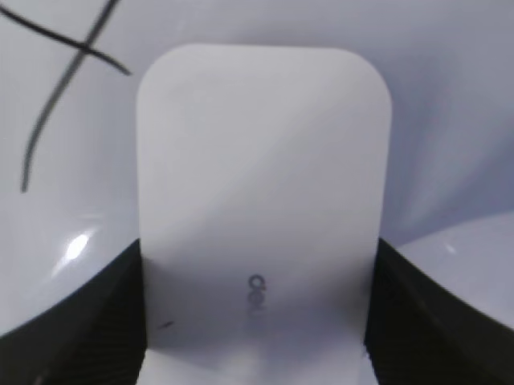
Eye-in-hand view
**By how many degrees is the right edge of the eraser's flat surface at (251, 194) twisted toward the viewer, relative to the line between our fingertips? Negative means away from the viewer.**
1

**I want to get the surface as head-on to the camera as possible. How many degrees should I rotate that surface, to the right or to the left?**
0 deg.

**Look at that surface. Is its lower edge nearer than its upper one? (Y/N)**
N

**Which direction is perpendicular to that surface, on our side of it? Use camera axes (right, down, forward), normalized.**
x=0.01, y=0.23, z=-0.97

